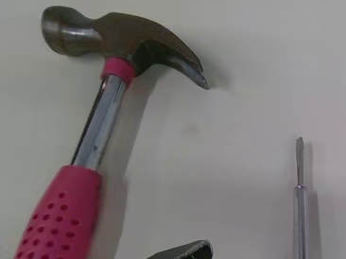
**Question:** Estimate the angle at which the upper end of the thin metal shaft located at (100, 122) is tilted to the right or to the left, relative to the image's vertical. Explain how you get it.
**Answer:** Ends: upper (117, 76); lower (84, 168)
Result: 20° right.

